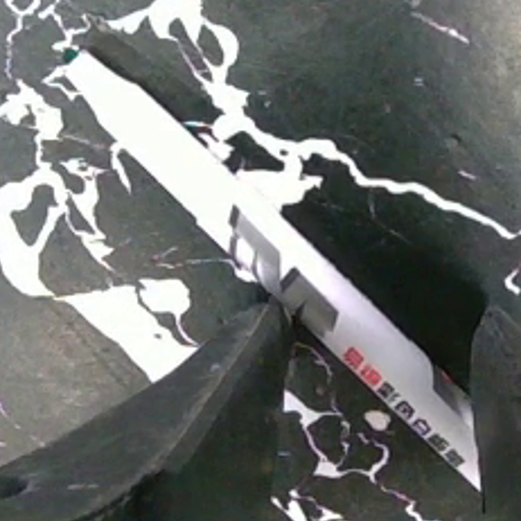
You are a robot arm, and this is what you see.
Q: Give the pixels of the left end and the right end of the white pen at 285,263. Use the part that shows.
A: 70,55 and 496,467
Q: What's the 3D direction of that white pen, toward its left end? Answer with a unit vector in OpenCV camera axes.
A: x=-0.70, y=-0.68, z=-0.22
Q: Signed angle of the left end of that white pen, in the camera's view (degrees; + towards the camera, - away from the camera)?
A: 15
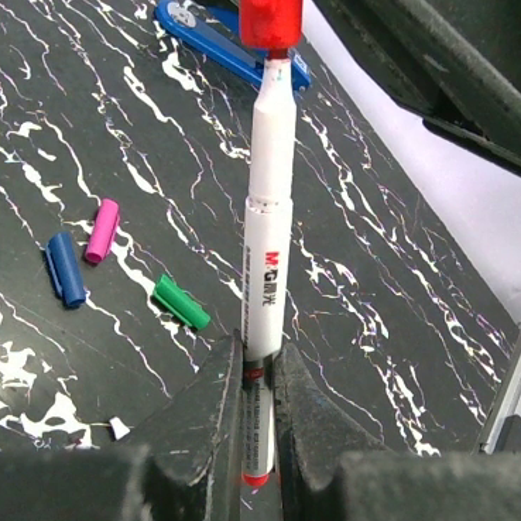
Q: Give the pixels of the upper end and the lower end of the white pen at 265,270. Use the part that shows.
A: 280,51 and 251,486
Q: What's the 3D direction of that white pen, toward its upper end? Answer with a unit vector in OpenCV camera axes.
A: x=0.05, y=-0.86, z=-0.51
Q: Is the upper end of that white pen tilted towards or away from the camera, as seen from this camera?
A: Towards
